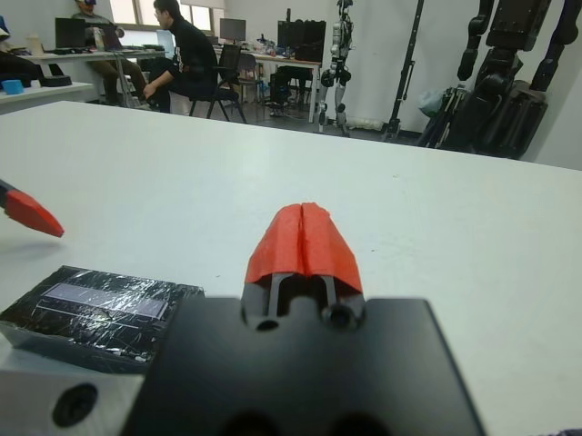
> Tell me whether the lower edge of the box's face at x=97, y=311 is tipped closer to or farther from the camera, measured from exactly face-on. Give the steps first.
Normal (right, down, forward): (0.05, -0.85, -0.52)
Result: Closer.
